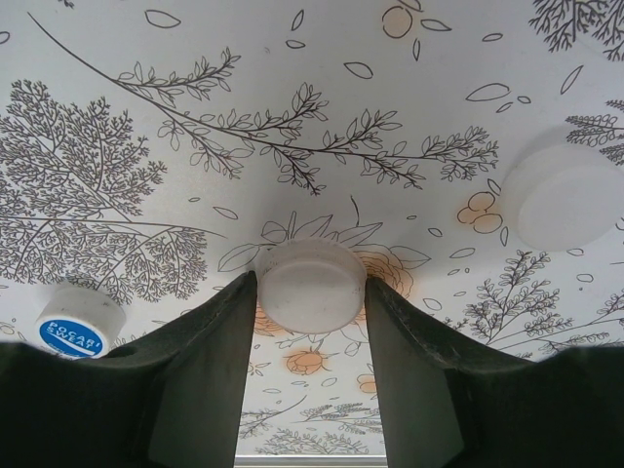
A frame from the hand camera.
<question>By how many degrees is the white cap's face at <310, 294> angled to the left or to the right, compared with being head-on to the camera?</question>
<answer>2° to the left</answer>
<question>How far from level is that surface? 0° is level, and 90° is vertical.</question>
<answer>6°</answer>
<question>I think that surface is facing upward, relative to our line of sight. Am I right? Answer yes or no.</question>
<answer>no</answer>
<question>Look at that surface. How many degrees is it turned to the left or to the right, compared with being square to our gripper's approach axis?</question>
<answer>1° to the left</answer>
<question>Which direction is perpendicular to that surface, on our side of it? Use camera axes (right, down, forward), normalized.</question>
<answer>x=-0.02, y=0.53, z=-0.85</answer>
